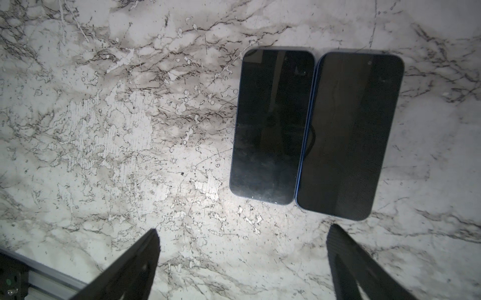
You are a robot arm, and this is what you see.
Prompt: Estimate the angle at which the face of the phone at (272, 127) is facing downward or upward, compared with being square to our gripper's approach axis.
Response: up by 21 deg

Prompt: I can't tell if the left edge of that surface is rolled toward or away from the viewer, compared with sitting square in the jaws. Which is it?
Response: away

